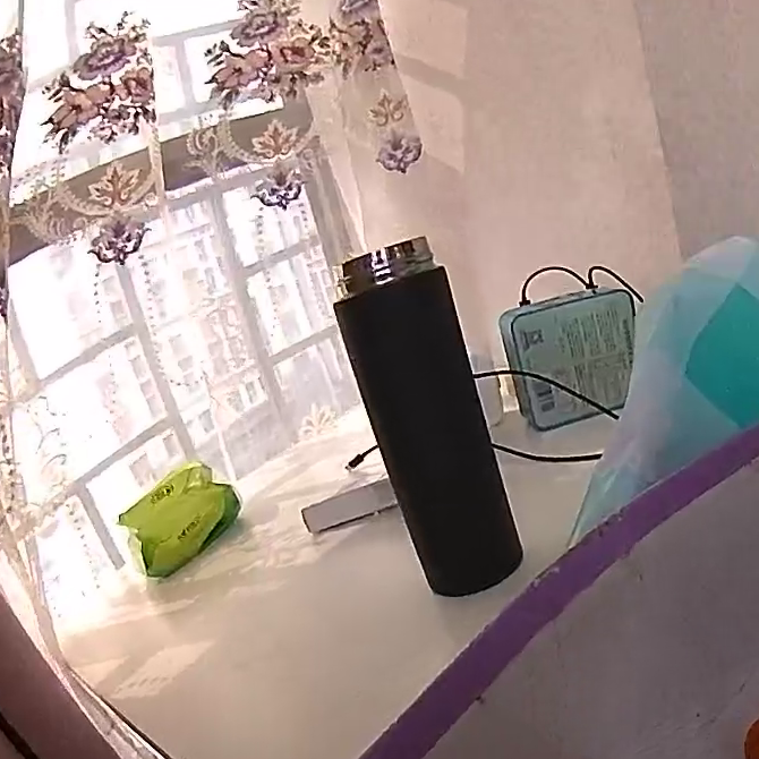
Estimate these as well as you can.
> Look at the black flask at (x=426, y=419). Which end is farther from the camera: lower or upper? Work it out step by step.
Ends: upper (x=379, y=247); lower (x=481, y=591)
Axis, lower to upper (right, down, forward): [-0.32, -0.94, -0.14]
Result: The lower end.
